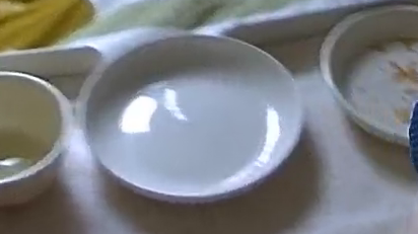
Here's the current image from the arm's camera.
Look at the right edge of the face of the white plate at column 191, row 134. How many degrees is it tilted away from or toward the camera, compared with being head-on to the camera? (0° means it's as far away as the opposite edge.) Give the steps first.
Normal (right, down, forward): x=0.04, y=-0.66, z=-0.75
Result: away by 2 degrees

